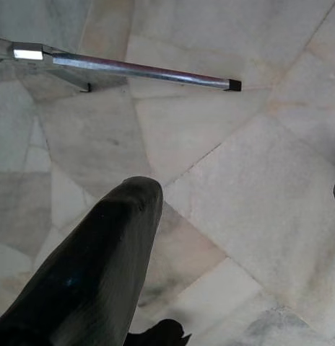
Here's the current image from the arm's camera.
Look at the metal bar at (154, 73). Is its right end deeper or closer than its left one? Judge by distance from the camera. Deeper.
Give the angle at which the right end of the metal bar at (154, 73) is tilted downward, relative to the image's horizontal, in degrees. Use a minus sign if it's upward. 9
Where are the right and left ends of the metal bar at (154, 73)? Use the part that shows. (241, 86) and (52, 57)
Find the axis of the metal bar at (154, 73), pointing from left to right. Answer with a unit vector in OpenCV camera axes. x=0.87, y=-0.08, z=0.48
